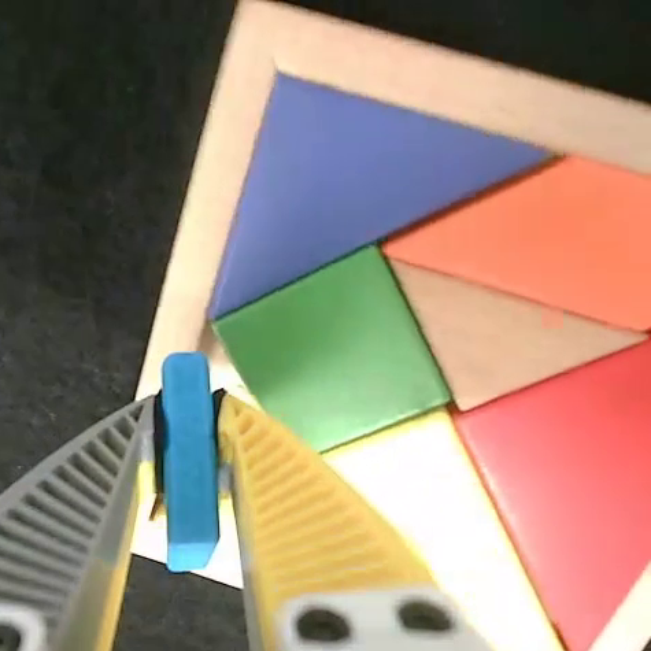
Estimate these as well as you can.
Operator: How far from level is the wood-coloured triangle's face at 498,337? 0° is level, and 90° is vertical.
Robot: 1°.
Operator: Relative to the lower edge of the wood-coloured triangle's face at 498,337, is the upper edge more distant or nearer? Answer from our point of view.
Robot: Nearer.
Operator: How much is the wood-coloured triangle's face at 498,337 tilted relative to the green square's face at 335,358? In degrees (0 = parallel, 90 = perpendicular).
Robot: 1°.
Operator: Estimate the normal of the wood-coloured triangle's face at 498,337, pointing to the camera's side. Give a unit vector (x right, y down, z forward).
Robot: x=0.04, y=0.30, z=-0.95
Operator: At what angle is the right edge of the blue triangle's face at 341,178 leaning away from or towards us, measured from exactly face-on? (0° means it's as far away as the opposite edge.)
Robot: Away by 5°.
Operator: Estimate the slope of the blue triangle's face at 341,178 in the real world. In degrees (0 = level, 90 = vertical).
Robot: 3°.
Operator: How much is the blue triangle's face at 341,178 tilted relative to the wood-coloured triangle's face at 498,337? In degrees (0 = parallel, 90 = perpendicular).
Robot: 5°.
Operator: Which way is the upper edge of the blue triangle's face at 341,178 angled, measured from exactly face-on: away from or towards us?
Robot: Towards.
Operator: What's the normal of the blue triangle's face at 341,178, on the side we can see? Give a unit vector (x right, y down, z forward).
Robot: x=0.06, y=0.38, z=-0.92
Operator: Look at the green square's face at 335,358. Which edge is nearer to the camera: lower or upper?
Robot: Upper.
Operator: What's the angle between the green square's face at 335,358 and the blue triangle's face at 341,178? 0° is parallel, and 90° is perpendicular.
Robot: 4°.
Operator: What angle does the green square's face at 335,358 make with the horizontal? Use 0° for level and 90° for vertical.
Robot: 1°.
